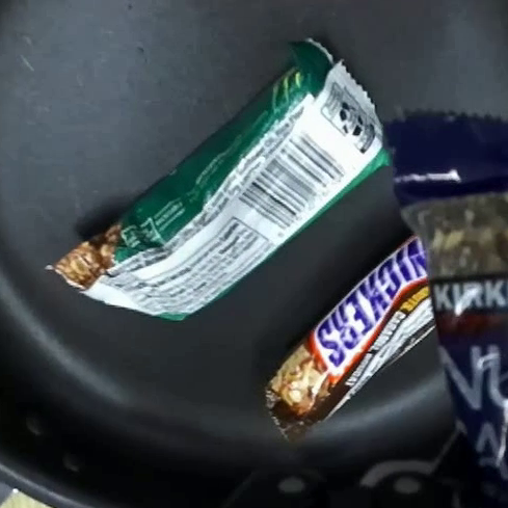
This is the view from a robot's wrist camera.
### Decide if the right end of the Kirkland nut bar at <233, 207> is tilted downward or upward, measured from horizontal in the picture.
up

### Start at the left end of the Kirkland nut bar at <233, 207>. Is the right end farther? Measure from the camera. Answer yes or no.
no

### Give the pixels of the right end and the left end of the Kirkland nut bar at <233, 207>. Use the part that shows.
<370, 99> and <95, 315>

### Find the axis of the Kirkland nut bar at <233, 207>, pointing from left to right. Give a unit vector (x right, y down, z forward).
x=0.74, y=-0.56, z=-0.37

